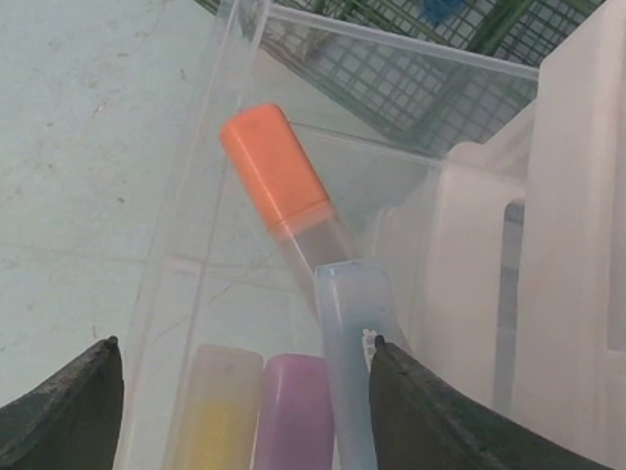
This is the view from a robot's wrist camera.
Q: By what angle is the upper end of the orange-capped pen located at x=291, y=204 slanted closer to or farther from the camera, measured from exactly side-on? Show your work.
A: Ends: upper x=244, y=110; lower x=338, y=296
Axis, lower to upper (right, down, forward): [-0.45, -0.88, 0.18]
Result: 14 deg farther.
